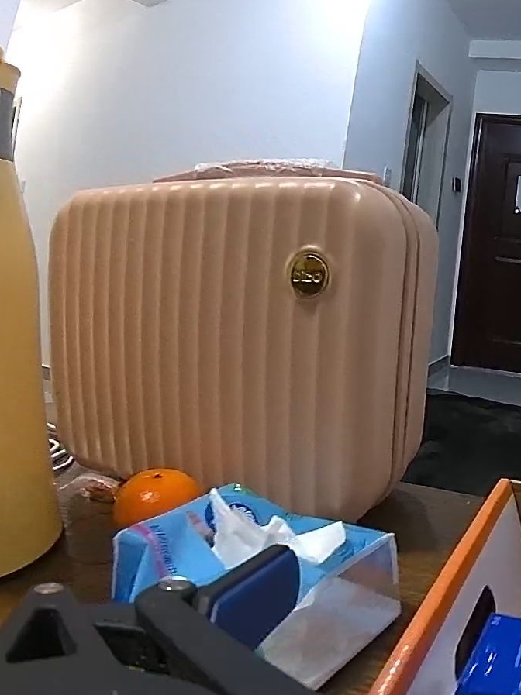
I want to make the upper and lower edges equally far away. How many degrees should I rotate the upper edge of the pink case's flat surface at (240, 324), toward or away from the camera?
turn it 7° away from the camera

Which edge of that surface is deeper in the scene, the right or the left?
left

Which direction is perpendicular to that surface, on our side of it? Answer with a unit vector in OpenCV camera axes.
(-0.51, 0.14, -0.85)

